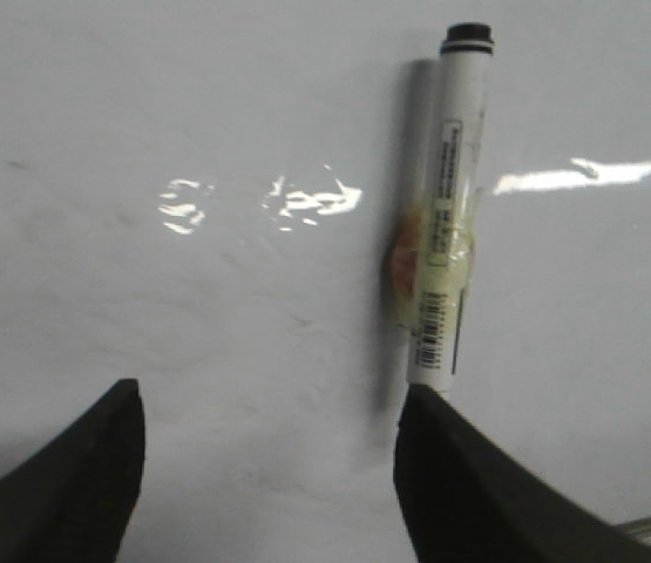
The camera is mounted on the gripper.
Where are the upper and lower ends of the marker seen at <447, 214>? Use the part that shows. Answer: <467, 23> and <429, 393>
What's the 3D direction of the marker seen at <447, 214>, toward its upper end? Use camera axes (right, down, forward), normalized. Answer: x=0.07, y=-0.98, z=-0.20
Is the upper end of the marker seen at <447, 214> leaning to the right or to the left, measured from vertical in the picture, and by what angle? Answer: To the right by 6 deg
